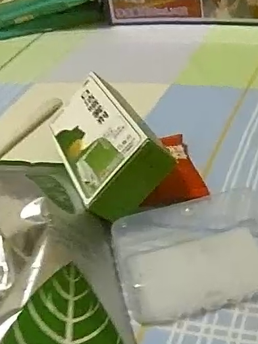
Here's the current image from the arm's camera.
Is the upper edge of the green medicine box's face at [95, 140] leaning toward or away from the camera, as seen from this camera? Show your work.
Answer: Normal (right, down, forward): (-0.66, -0.45, -0.60)
Result: away
